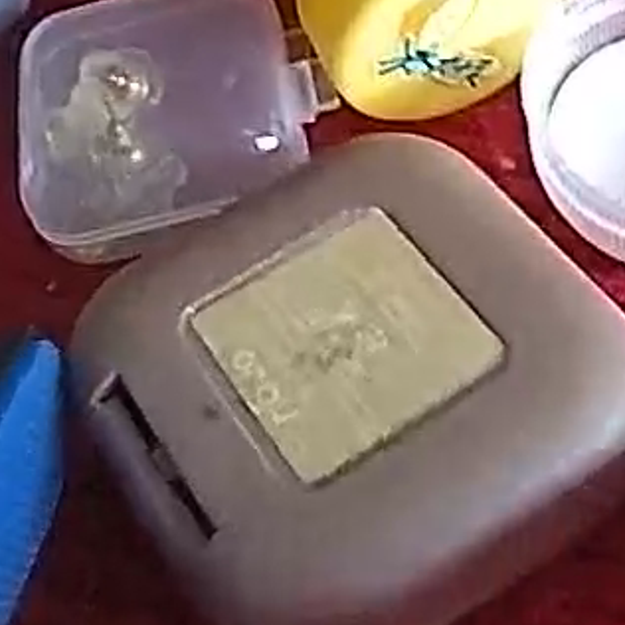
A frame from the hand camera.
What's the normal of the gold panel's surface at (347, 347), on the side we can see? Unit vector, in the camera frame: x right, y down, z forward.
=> (-0.16, -0.54, -0.83)
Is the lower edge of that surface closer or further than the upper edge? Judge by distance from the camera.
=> closer
